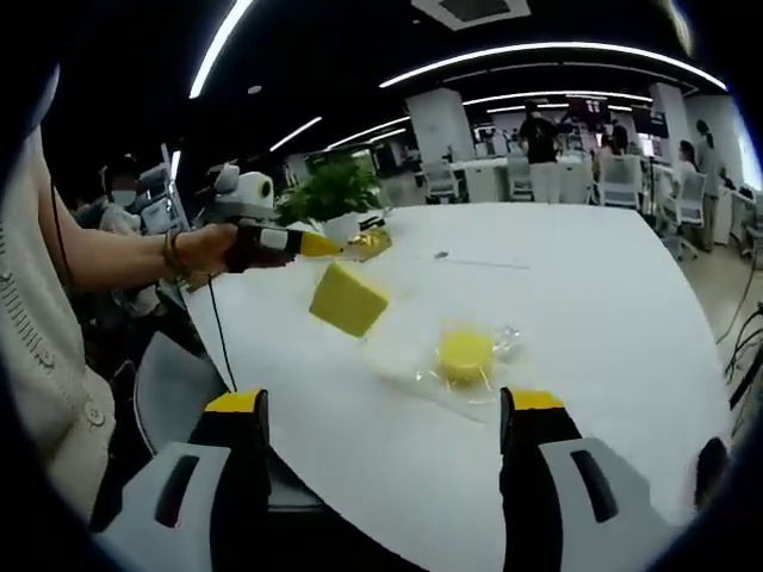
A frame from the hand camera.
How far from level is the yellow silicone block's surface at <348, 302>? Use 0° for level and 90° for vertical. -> 76°
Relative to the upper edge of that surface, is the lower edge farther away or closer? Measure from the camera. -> Farther away
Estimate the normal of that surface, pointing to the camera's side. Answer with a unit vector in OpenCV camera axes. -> [0.02, 0.24, -0.97]
